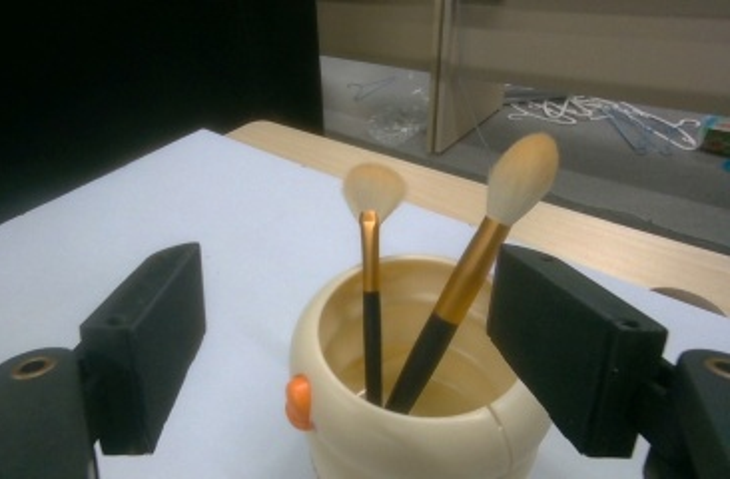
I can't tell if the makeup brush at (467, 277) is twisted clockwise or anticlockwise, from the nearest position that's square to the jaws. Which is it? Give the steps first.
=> Ends: upper (545, 134); lower (393, 411)
Axis, lower to upper (right, down, forward): x=0.40, y=-0.89, z=-0.23
Fingers: x=-0.13, y=-0.31, z=0.94
Result: clockwise
